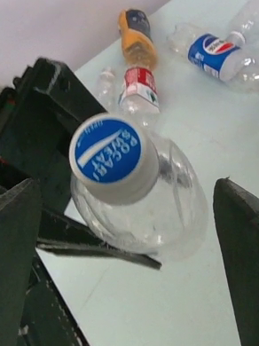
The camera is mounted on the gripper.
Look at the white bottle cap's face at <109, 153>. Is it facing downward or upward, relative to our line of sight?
up

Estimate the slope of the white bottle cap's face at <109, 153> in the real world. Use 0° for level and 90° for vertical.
21°

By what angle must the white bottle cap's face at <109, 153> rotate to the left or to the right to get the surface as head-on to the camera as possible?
turn it right by 15°

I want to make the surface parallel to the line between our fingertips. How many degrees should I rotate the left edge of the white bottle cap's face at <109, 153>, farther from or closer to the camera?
turn it closer to the camera by 11°

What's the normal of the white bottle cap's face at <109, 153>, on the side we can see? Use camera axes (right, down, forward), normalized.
x=-0.19, y=-0.26, z=-0.95

